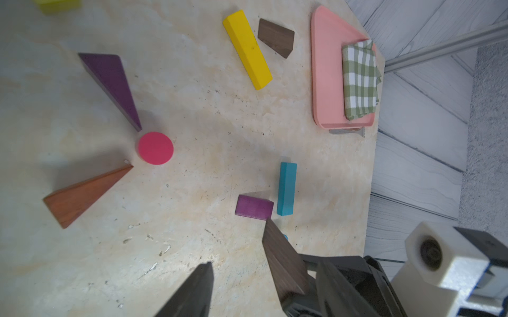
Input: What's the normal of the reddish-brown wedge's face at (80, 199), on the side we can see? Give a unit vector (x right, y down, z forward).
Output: x=0.59, y=0.00, z=-0.81
